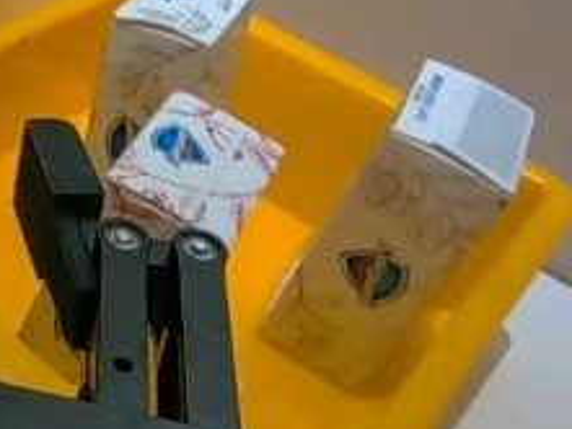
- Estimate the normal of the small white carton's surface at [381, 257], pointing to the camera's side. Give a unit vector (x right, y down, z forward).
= x=-0.33, y=0.45, z=-0.83
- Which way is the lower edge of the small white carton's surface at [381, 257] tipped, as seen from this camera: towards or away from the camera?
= away
